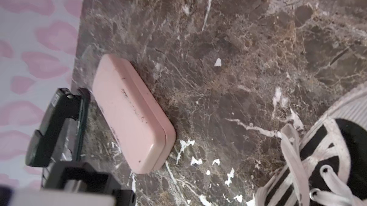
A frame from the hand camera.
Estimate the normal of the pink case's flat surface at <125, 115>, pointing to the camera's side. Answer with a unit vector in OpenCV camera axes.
x=-0.80, y=-0.11, z=-0.59
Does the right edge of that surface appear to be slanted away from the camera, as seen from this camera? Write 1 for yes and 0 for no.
0
